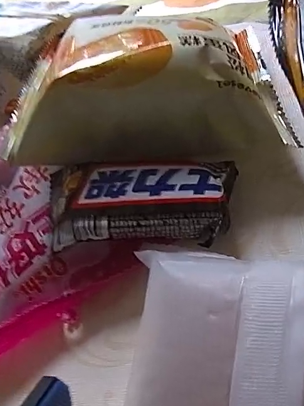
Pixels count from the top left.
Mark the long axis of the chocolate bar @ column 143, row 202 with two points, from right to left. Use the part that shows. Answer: column 237, row 206 and column 50, row 201
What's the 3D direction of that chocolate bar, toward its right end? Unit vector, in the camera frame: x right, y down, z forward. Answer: (1.00, 0.04, -0.07)
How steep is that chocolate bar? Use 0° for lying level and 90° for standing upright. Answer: 15 deg
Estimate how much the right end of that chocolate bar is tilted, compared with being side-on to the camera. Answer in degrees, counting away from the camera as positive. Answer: -6
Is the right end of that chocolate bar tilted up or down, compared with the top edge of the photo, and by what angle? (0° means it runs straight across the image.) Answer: 2 deg down
